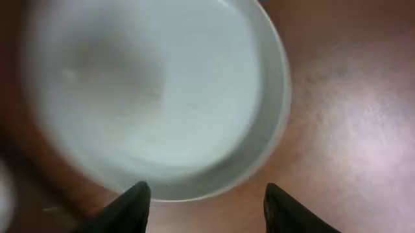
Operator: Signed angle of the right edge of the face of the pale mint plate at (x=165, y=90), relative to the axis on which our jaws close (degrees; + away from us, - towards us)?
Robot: -4
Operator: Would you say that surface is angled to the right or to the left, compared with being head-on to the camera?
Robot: To the left.
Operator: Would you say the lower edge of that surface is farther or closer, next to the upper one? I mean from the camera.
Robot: Farther.
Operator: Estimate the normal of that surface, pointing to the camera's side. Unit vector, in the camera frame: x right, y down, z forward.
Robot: (-0.07, 0.33, -0.94)
